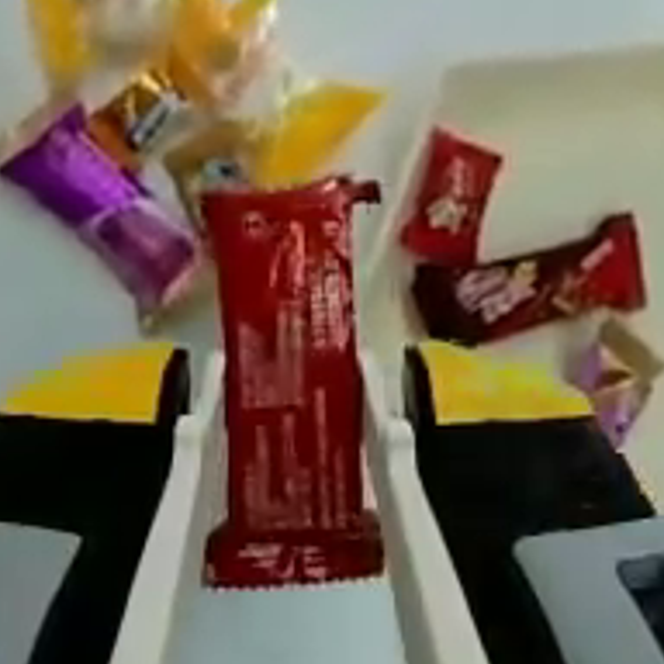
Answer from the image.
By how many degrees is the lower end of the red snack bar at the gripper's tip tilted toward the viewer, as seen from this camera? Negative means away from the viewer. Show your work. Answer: Ends: lower (299, 584); upper (277, 181)
Axis, upper to lower (right, down, forward): x=0.07, y=0.98, z=-0.19
Result: 8
